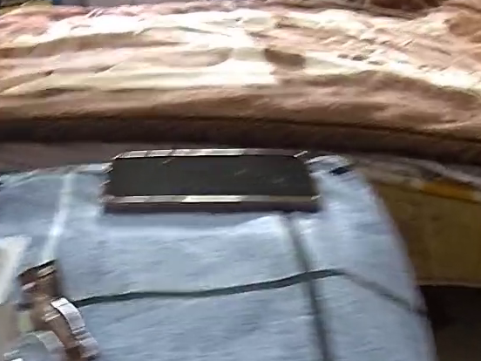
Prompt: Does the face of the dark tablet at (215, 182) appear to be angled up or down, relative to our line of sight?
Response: Up

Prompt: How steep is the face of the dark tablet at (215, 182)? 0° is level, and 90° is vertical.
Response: 4 degrees

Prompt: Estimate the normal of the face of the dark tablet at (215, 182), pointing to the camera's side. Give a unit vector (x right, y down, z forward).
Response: x=0.01, y=-0.87, z=-0.48

